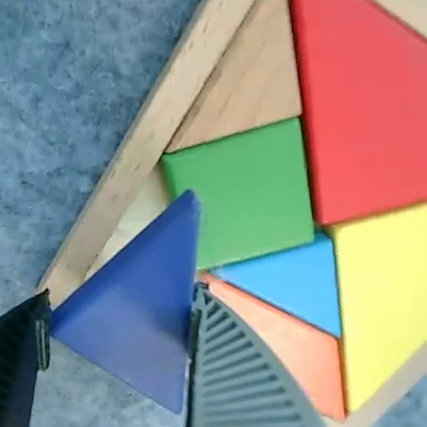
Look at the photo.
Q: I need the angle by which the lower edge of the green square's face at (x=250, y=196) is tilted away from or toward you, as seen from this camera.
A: away by 18°
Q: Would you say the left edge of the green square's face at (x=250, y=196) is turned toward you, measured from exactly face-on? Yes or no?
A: yes
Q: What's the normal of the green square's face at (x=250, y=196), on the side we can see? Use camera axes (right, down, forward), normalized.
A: [0.24, 0.32, -0.92]
